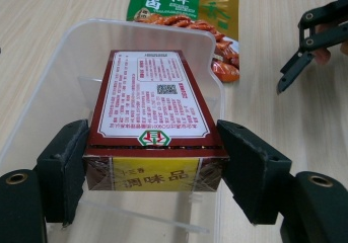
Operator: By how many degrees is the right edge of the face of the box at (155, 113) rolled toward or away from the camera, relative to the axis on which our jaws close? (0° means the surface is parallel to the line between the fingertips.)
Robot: 0°
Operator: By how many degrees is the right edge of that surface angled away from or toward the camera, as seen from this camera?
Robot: away by 6°
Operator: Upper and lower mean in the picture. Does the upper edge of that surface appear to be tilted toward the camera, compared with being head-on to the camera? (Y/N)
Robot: N
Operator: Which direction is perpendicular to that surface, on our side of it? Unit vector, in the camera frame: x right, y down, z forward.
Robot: x=0.12, y=-0.75, z=-0.65
